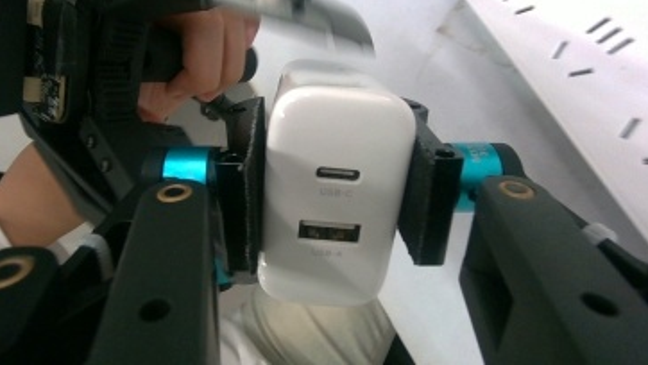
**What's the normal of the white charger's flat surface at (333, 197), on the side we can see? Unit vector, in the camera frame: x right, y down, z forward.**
x=0.06, y=0.35, z=-0.93

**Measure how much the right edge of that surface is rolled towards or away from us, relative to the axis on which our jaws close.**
1° towards.

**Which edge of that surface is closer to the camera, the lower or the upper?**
Upper.

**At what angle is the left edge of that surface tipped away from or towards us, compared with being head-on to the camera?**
5° towards.

